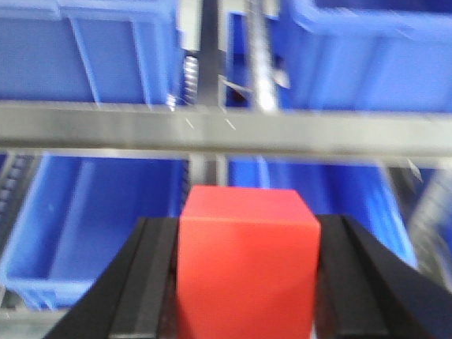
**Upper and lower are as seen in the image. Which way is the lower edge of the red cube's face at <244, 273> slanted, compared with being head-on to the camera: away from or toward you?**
away

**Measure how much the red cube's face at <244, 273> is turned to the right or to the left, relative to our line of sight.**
4 degrees right

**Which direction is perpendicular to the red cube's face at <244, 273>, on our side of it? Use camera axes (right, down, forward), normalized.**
[0.01, 0.34, -0.94]

